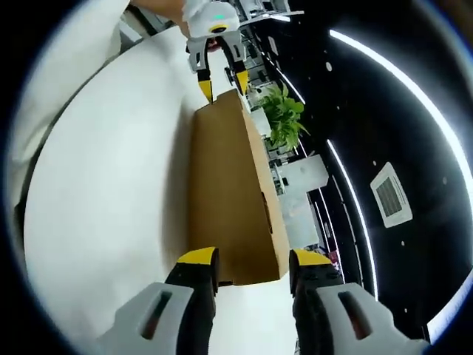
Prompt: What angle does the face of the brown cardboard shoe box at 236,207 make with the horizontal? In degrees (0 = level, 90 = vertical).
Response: 82 deg

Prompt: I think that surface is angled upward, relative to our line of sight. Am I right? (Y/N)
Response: Y

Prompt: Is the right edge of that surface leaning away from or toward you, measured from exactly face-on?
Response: Toward me

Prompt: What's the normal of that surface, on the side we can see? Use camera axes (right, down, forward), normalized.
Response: (-0.54, -0.43, -0.73)

